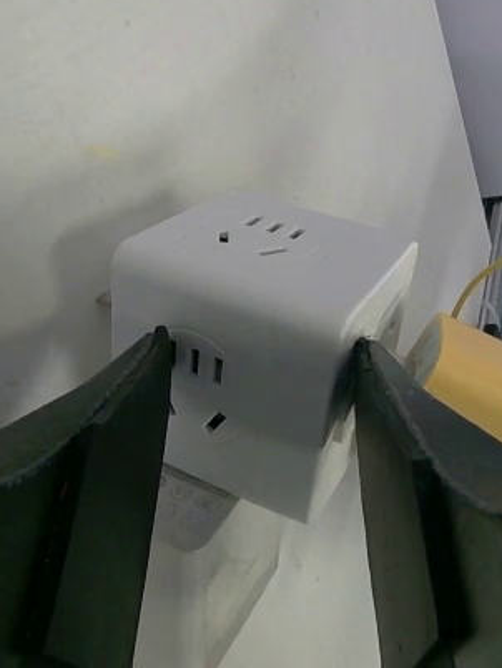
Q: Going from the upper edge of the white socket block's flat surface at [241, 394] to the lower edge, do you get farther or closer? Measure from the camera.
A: farther
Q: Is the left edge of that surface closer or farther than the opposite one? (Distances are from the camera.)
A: farther
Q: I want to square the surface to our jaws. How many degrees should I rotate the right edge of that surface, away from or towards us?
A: turn it away from us by 20 degrees
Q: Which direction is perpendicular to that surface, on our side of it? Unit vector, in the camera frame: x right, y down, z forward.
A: [-0.40, 0.44, -0.80]
